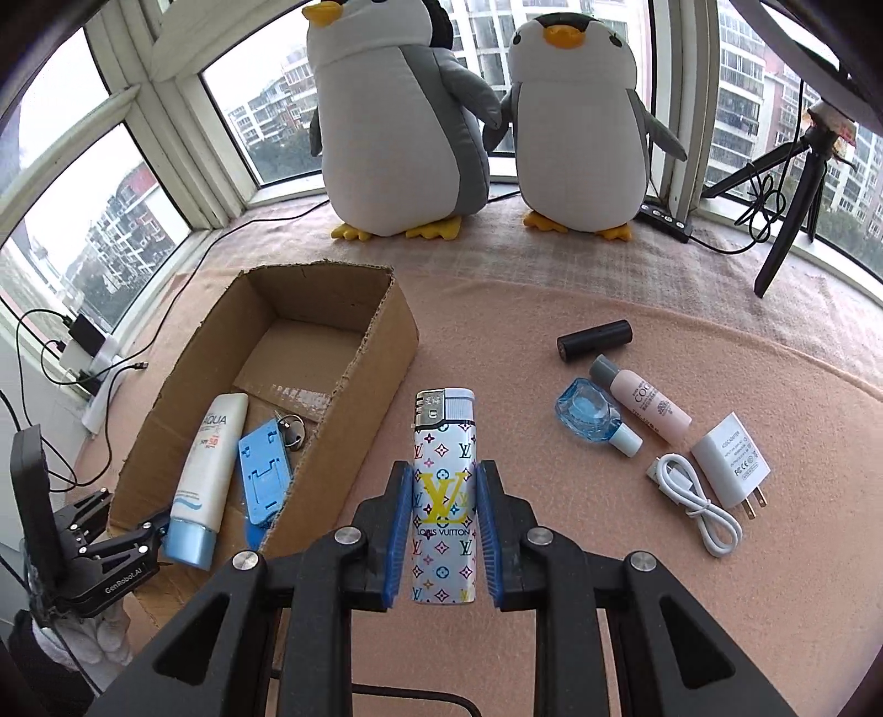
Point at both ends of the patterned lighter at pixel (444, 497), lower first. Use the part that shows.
(440, 604) and (449, 388)
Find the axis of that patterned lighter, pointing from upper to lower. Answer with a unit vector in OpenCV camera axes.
[-0.04, 0.91, -0.42]
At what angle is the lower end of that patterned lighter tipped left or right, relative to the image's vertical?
Left by 2°.
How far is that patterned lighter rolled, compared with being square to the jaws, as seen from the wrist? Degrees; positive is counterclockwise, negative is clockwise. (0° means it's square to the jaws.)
-3
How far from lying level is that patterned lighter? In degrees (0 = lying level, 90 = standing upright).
10°.
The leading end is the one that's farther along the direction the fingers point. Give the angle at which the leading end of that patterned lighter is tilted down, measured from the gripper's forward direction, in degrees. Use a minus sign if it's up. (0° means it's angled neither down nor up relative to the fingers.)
-55
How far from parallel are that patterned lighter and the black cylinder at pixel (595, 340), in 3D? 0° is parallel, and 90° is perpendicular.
75°.
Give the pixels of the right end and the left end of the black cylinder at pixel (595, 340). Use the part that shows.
(631, 329) and (558, 350)
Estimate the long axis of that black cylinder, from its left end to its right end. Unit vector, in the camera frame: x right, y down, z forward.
[0.96, -0.28, -0.06]
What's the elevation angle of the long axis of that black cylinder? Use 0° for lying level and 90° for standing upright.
1°.
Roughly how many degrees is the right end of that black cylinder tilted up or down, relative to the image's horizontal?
Up by 16°.
